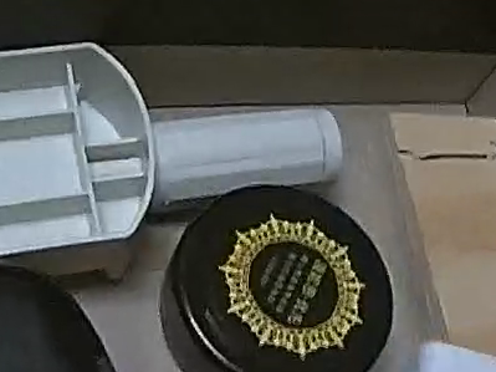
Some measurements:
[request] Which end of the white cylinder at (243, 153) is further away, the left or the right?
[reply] right
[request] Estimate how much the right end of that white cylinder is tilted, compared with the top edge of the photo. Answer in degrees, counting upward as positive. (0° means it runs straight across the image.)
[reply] 7
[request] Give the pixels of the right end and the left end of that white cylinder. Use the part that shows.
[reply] (341, 141) and (144, 165)
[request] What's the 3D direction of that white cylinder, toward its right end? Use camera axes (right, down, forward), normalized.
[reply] (0.93, -0.12, 0.35)
